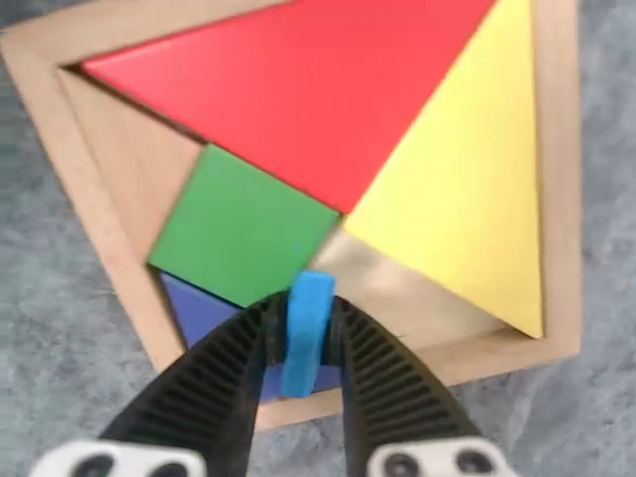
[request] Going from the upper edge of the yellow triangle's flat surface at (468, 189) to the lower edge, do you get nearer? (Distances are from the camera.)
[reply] no
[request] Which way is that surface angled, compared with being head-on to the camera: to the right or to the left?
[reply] right
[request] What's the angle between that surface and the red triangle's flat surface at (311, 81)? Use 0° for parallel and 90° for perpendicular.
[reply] 1 degree
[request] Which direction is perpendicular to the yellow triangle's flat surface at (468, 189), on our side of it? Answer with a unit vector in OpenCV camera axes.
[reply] [0.11, 0.35, -0.93]
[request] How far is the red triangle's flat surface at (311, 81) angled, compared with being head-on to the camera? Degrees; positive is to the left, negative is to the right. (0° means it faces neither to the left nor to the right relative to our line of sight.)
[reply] -5
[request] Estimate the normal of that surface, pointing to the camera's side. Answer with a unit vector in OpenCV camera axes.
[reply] [0.10, 0.35, -0.93]
